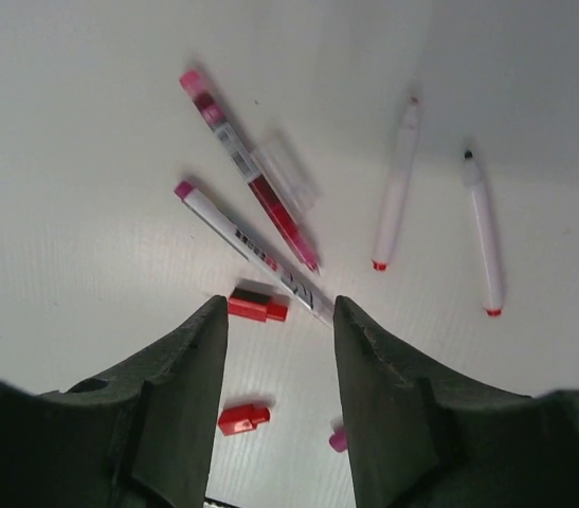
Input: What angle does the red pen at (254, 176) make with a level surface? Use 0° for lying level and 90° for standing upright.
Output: 1°.
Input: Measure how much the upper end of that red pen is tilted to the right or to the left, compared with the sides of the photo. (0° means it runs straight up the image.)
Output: 33° to the left.
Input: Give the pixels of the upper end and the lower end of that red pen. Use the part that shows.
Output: (185, 73) and (316, 271)
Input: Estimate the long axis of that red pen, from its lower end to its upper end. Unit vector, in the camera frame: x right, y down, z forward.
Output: [-0.54, -0.80, -0.25]
